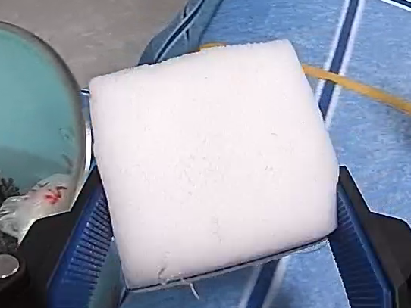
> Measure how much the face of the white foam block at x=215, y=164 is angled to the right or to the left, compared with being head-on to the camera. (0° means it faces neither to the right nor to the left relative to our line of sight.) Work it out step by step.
Normal (right, down, forward): (0.09, -0.37, -0.93)
Result: 7° right.
